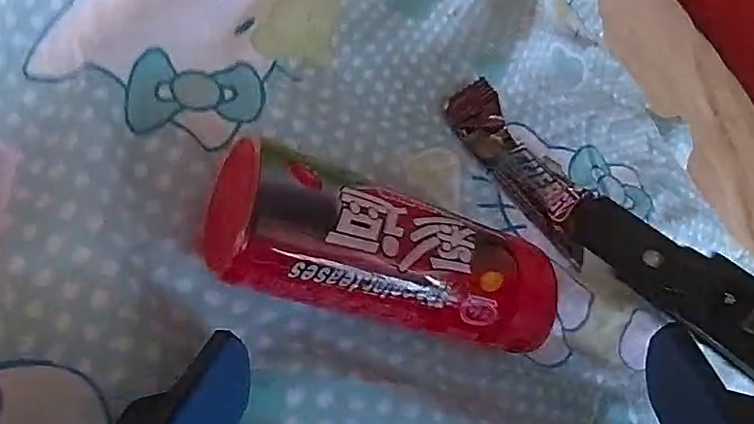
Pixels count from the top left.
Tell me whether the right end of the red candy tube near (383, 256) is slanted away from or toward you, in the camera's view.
away

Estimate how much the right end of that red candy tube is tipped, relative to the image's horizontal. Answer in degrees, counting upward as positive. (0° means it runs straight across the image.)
-19

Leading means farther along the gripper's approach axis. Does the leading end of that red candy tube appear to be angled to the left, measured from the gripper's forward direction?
no

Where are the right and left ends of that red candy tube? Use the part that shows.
(558, 311) and (210, 195)

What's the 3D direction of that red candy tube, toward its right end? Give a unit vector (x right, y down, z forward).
[0.83, 0.31, 0.47]

